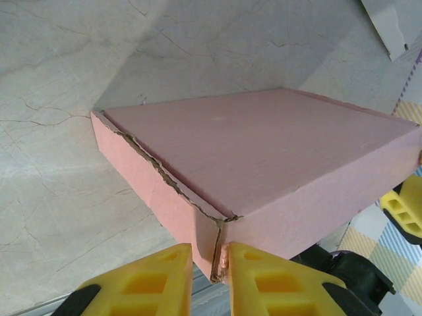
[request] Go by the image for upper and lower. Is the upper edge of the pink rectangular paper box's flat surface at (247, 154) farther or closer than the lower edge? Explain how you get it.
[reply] Normal (right, down, forward): (0.06, -0.88, -0.47)
Result: farther
